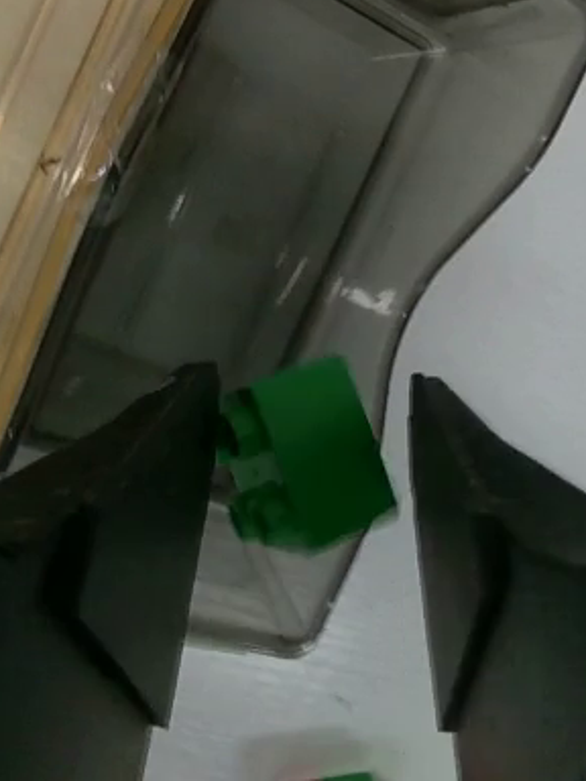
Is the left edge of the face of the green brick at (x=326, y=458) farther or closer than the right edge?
Closer
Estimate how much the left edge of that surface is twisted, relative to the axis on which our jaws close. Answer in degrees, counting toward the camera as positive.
11
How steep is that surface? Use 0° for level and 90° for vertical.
29°
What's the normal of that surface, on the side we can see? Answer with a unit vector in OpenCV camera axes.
(0.12, -0.16, -0.98)
